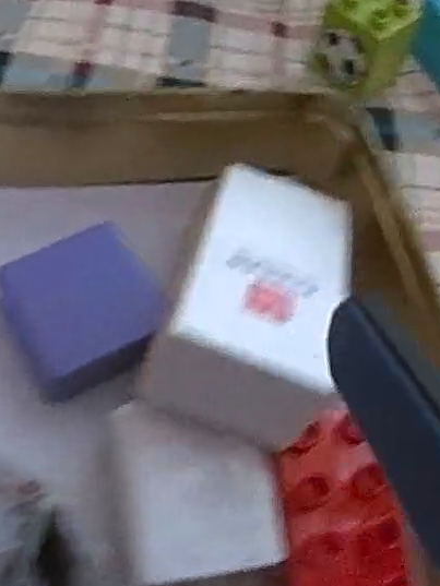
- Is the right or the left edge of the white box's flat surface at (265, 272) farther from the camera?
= The right edge.
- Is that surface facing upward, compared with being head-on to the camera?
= Yes.
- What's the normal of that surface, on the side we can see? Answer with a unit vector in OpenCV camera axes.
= x=0.34, y=-0.66, z=-0.67
